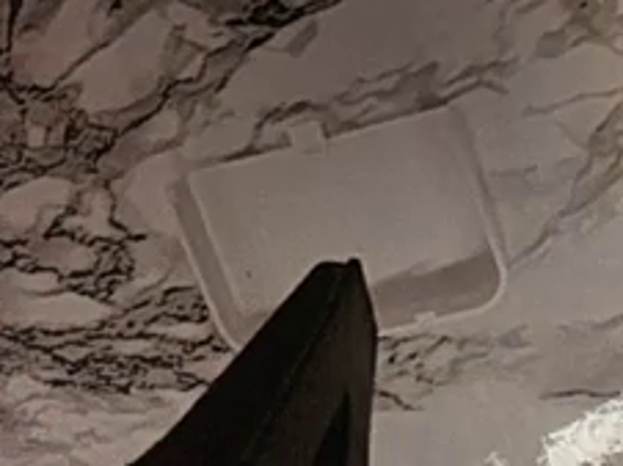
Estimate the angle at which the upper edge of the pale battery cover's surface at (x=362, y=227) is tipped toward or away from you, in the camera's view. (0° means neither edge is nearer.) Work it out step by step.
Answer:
Normal (right, down, forward): [-0.22, 0.36, -0.91]
Result: toward me by 21°
